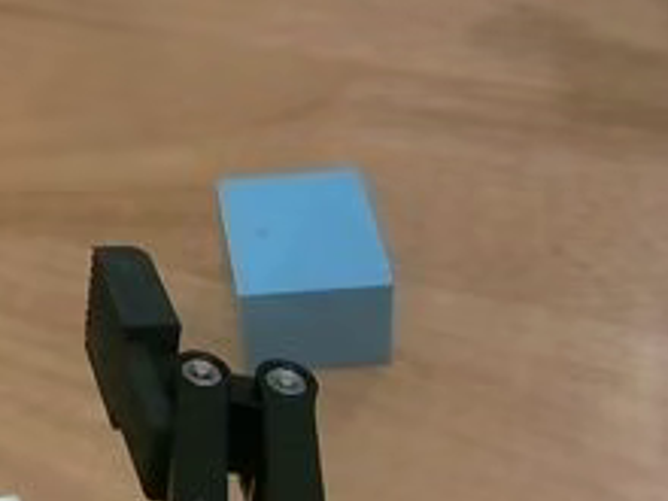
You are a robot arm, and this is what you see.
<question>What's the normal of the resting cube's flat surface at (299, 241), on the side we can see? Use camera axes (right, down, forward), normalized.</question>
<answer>x=0.03, y=-0.59, z=-0.81</answer>
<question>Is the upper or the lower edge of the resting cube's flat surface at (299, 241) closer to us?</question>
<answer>the lower edge</answer>
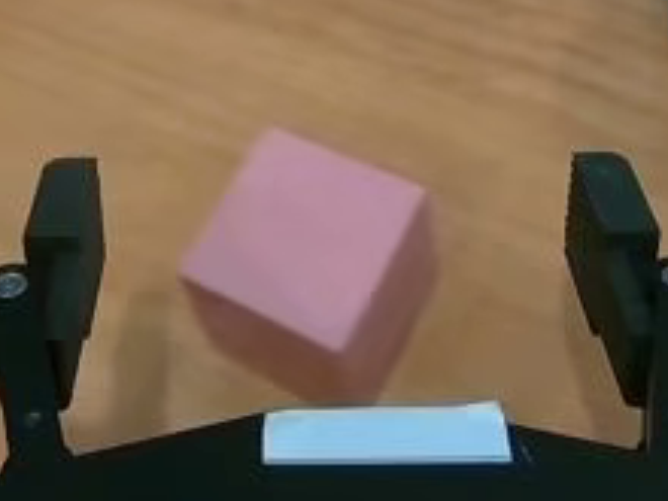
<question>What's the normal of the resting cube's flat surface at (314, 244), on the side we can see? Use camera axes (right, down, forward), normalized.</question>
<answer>x=-0.12, y=-0.45, z=-0.89</answer>
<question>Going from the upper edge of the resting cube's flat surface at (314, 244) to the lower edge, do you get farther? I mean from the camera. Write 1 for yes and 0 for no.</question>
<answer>0</answer>
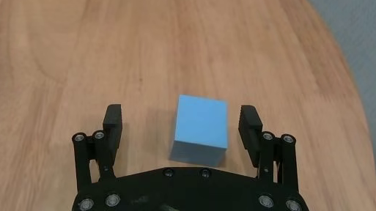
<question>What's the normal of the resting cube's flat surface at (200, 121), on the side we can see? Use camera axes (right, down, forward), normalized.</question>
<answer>x=0.15, y=-0.48, z=-0.87</answer>
